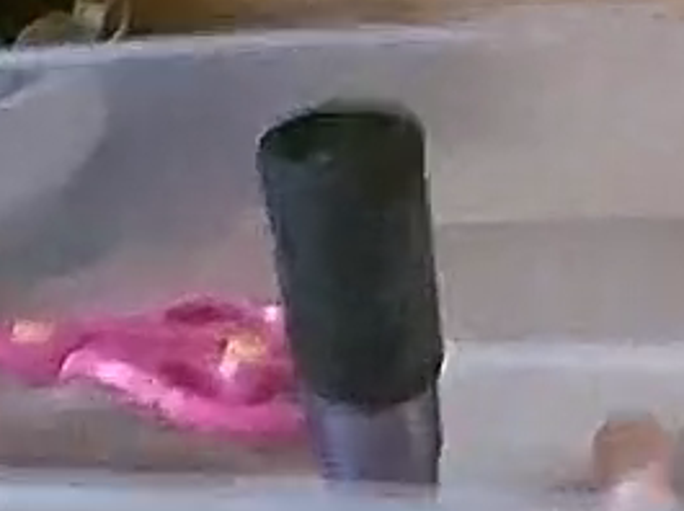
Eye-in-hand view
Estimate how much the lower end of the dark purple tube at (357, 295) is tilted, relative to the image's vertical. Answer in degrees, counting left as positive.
-7

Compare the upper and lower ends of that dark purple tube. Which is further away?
The lower end.

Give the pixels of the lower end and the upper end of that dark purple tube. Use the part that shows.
(380, 487) and (333, 105)

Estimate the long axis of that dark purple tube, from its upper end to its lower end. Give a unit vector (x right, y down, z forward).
x=0.11, y=0.88, z=0.47

